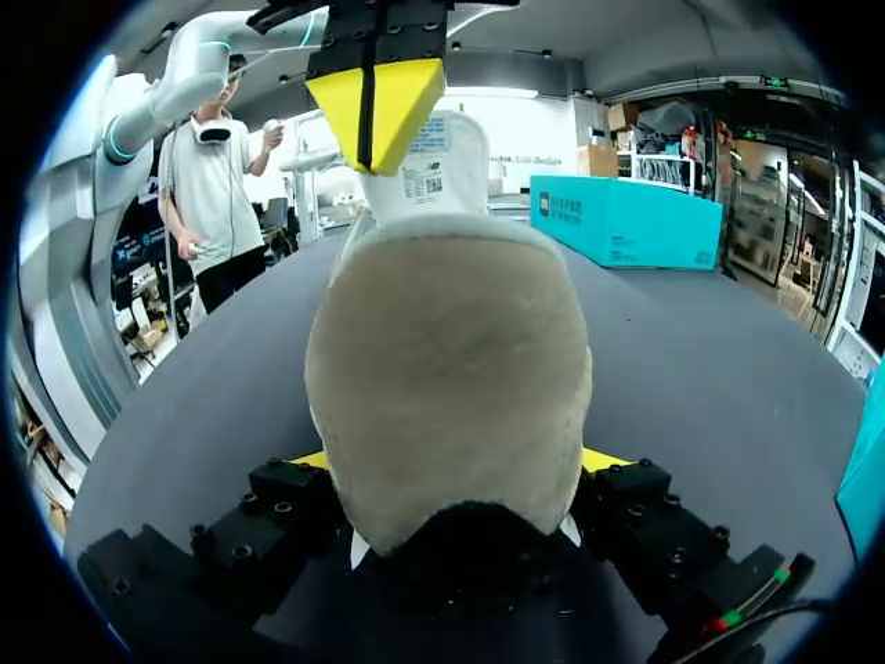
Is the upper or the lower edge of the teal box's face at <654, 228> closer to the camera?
upper
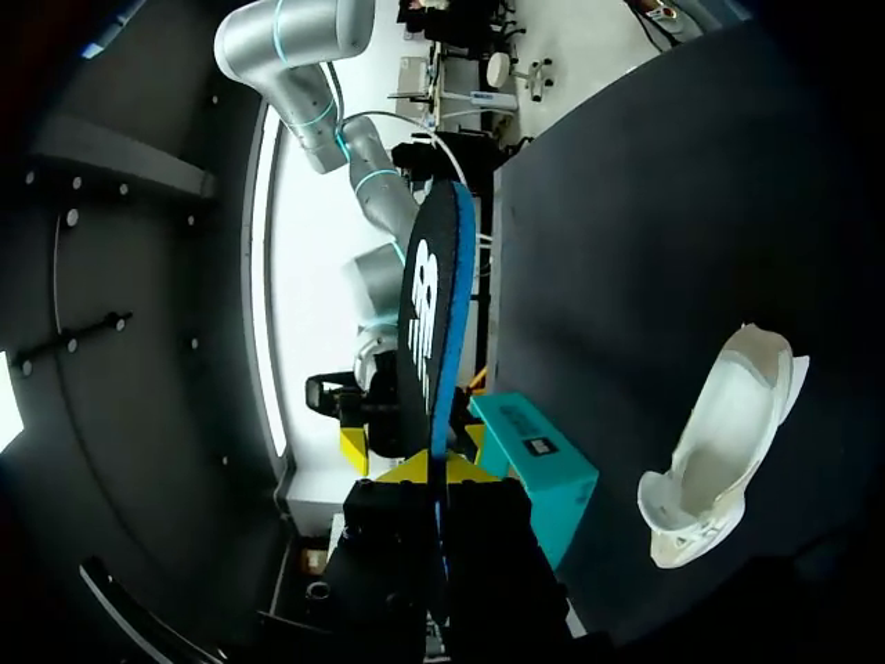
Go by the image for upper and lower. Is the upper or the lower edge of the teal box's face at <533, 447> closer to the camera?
lower
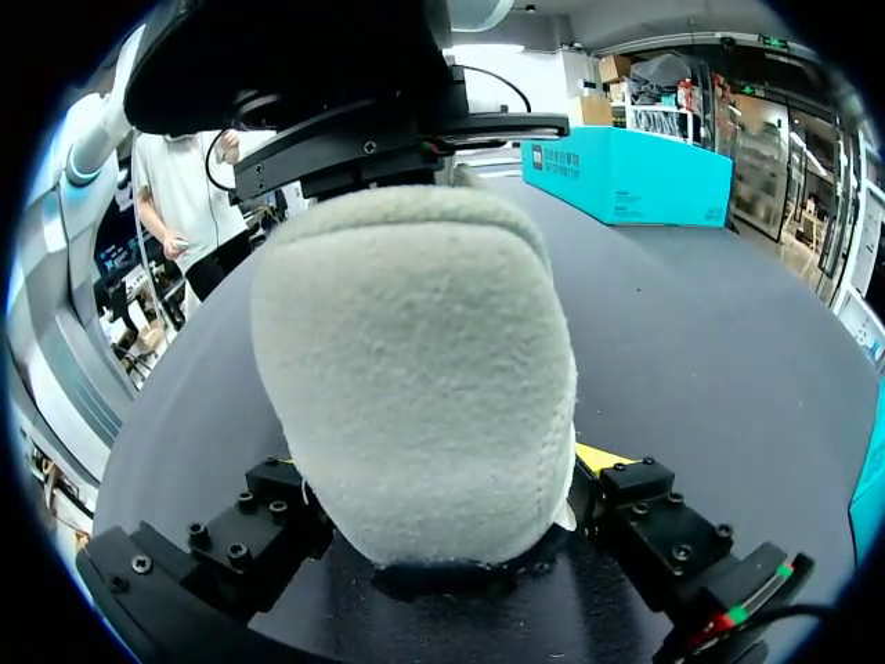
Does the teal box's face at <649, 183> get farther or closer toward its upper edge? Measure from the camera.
closer
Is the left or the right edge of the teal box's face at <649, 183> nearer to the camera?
left
